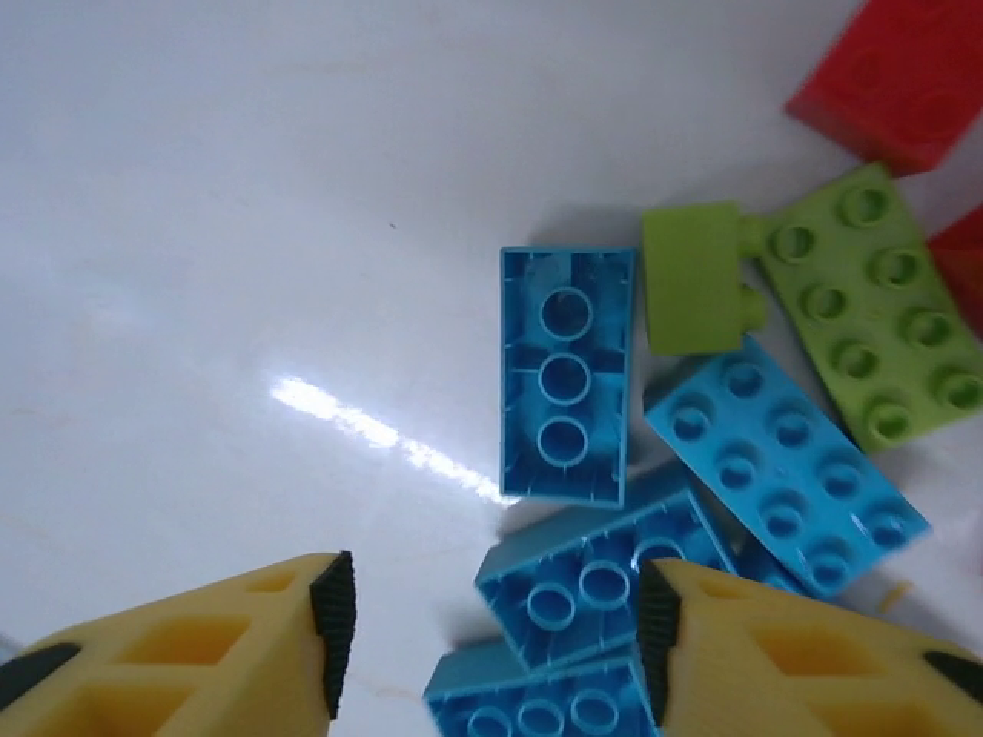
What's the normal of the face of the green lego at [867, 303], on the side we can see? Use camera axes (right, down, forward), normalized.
(-0.22, 0.19, -0.96)
